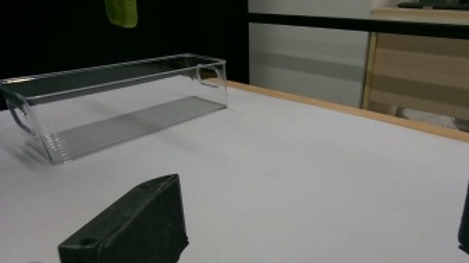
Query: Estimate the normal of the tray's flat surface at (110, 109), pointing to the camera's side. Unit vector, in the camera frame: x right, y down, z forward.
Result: [0.70, 0.34, -0.63]
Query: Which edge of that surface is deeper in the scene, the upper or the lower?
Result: Lower
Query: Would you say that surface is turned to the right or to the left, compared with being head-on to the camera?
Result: Right
